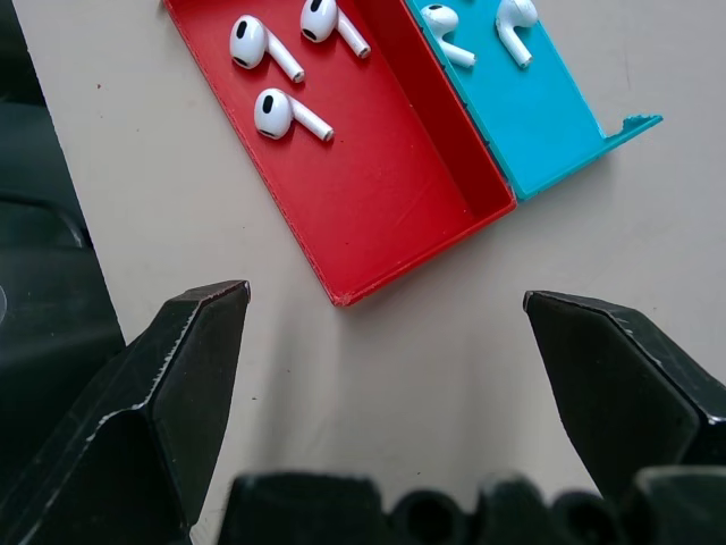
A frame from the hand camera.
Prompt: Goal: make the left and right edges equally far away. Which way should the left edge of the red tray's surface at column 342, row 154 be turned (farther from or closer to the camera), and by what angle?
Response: Turn it farther from the camera by 7 deg.

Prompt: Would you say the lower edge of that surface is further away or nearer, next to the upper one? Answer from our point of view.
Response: Nearer.

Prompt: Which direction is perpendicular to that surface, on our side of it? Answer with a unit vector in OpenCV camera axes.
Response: (0.16, -0.11, -0.98)

